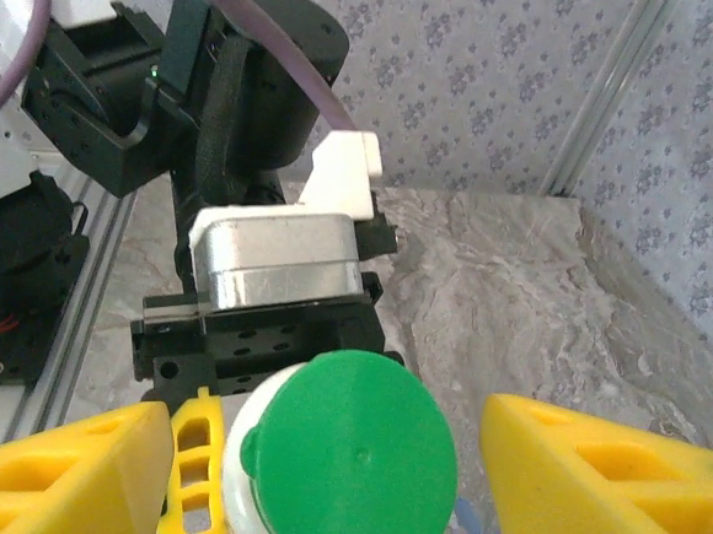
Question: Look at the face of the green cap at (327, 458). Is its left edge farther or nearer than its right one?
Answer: Nearer

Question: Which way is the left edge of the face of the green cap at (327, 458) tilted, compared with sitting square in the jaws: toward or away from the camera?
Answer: Toward

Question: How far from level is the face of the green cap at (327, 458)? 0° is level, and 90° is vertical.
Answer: 26 degrees

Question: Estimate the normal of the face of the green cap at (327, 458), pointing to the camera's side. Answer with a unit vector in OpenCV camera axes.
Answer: (0.28, -0.35, -0.89)

